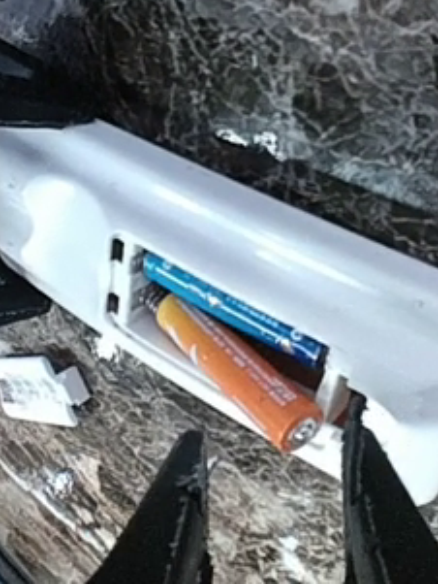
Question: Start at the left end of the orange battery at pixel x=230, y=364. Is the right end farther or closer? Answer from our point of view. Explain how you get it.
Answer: Ends: right x=312, y=436; left x=149, y=290
Axis, left to right (right, down, forward): x=0.68, y=0.59, z=-0.44
Result: closer

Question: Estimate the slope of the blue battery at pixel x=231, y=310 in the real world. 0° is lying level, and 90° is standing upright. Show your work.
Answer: Ends: right x=324, y=358; left x=140, y=260
Axis, left to right (right, down, forward): x=0.80, y=0.43, z=-0.41
Up: x=-0.59, y=0.37, z=-0.72
Result: 1°

